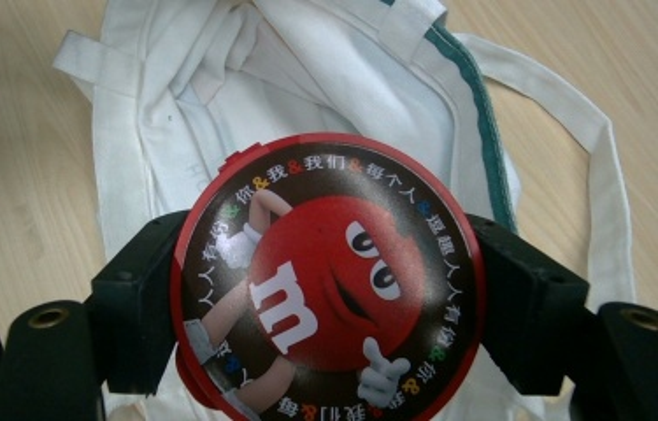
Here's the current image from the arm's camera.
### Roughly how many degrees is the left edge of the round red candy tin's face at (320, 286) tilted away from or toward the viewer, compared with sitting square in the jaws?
0 deg.

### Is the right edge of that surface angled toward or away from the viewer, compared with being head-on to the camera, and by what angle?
Away by 5 deg.

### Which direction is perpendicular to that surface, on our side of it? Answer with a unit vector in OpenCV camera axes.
(0.12, -0.09, -0.99)

